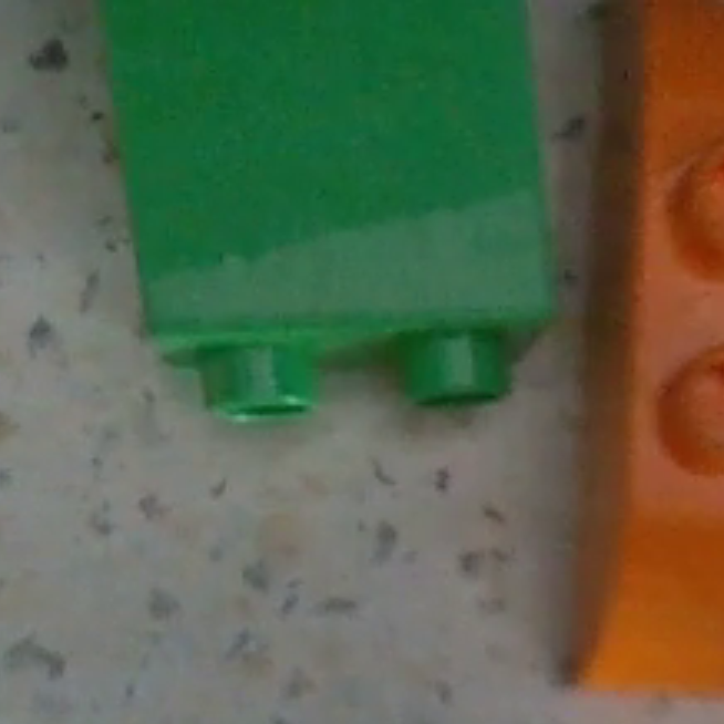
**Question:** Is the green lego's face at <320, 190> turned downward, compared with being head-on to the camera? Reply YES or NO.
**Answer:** NO

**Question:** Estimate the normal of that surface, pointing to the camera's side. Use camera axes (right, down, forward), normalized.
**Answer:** (0.00, -0.15, -0.99)

